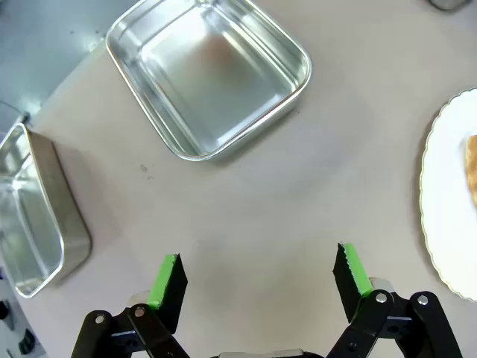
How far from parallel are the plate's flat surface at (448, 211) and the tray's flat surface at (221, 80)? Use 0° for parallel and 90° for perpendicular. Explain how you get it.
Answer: Normal (right, down, forward): [-0.14, -0.11, -0.98]
Other normal: [-0.18, -0.08, -0.98]
Result: 2°.
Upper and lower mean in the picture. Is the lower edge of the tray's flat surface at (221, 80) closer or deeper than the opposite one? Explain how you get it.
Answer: Normal (right, down, forward): [-0.18, -0.08, -0.98]
Result: Closer.
